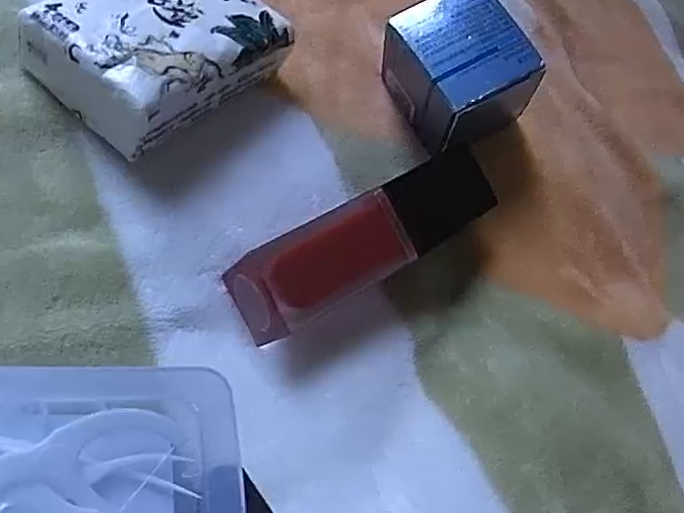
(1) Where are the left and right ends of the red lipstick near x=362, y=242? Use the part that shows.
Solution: x=238, y=311 and x=482, y=171
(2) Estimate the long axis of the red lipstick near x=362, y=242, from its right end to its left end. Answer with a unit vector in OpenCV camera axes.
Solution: (-0.77, 0.42, -0.49)
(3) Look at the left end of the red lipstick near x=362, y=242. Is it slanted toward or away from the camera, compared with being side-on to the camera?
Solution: Toward
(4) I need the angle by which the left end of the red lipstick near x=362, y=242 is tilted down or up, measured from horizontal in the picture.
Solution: 30° down
